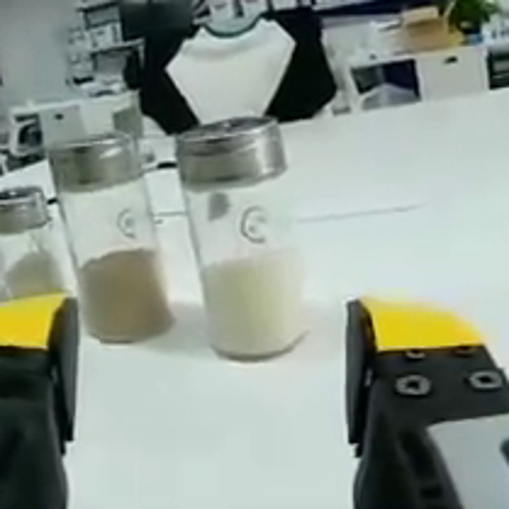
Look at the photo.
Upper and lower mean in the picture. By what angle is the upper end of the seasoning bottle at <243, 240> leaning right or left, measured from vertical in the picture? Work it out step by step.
Ends: upper <221, 121>; lower <263, 358>
Result: 10 deg left.
